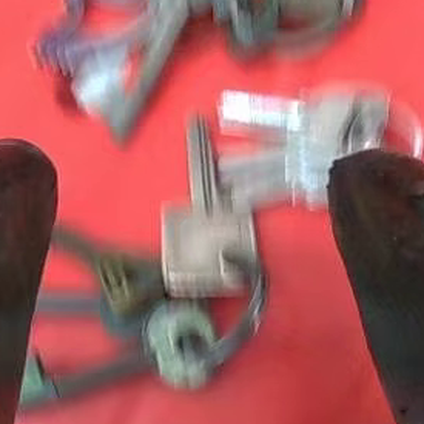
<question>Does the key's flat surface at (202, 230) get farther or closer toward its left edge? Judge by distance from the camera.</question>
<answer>Farther.</answer>
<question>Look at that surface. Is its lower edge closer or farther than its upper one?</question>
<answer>Closer.</answer>
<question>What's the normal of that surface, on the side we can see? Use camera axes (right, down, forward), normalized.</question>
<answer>[-0.22, -0.57, -0.79]</answer>
